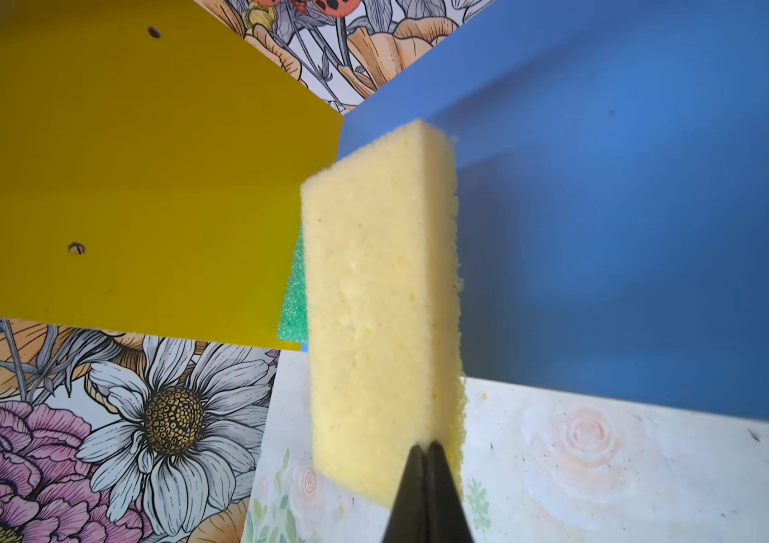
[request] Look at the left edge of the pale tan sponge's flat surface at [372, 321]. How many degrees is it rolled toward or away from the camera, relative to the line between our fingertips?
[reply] Away by 37°.
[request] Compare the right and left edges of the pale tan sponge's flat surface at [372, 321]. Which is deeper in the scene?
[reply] Left.
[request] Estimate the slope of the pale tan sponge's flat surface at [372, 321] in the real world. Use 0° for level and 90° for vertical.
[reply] 13°.
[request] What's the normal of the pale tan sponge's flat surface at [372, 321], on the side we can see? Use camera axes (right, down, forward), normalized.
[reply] [-0.69, -0.07, -0.72]
